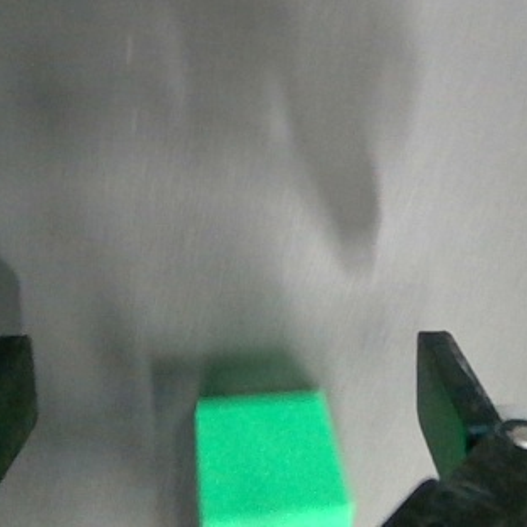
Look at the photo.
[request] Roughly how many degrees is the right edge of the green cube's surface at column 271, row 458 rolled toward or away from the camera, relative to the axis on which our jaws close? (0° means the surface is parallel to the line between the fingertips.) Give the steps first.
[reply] Normal (right, down, forward): [0.02, -0.88, -0.48]
Line between the fingertips: [1.00, -0.02, -0.02]
Result: Away from the camera by 3 degrees.
